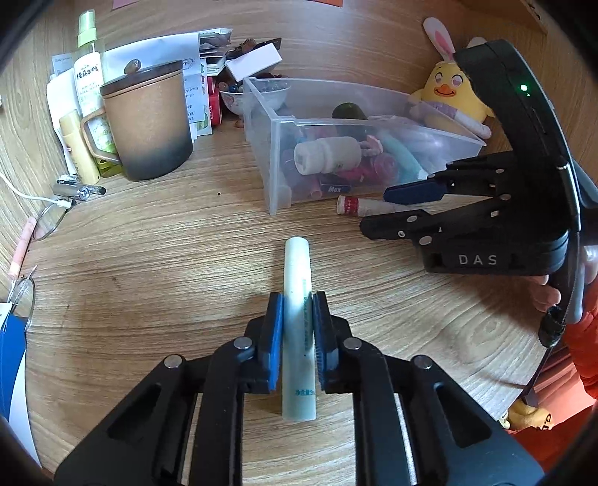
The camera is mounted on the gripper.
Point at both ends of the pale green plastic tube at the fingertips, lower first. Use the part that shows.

(299,422) and (298,237)

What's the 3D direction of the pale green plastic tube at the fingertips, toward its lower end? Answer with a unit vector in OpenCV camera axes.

[0.01, 0.77, -0.64]

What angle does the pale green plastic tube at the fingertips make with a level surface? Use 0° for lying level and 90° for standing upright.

0 deg.

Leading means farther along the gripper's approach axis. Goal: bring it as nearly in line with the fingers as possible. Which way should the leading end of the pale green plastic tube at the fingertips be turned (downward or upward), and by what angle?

Turn it 35 deg down.

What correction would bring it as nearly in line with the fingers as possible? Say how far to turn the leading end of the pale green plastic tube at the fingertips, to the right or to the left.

0 deg.

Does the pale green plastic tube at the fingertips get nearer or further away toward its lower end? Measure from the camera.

Nearer.

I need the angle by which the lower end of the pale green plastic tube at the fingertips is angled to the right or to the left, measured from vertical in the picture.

0 deg.

